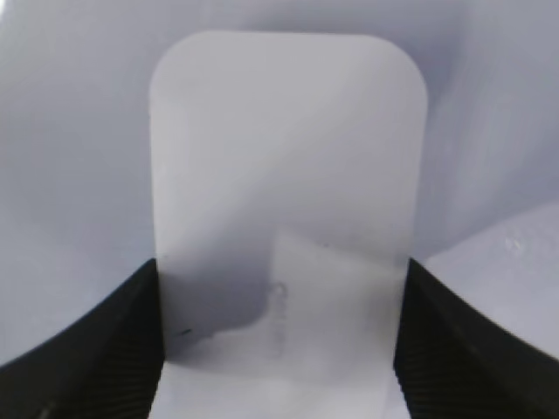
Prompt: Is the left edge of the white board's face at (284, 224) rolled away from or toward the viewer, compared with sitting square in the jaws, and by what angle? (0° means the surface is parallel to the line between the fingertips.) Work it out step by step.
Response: Normal (right, down, forward): x=-0.02, y=0.31, z=-0.95
Line between the fingertips: x=1.00, y=-0.01, z=0.02
Result: Away by 2°.

